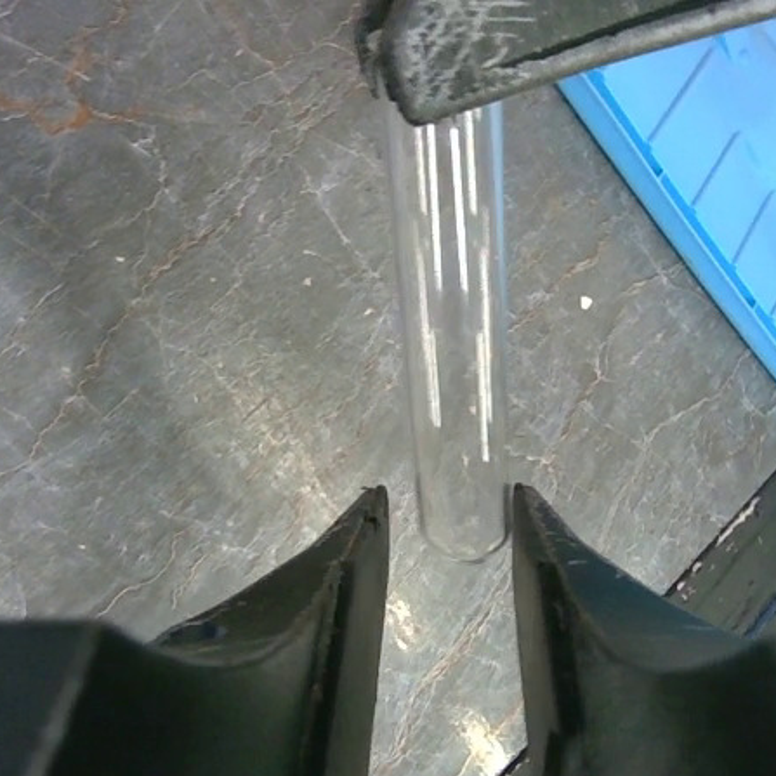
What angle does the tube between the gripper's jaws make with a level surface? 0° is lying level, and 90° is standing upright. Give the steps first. Ends: lower <469, 560>; upper <438, 94>
Axis, upper to lower (right, down, forward): x=0.10, y=0.92, z=0.37
Up: x=0.42, y=-0.04, z=-0.91
Result: 20 degrees
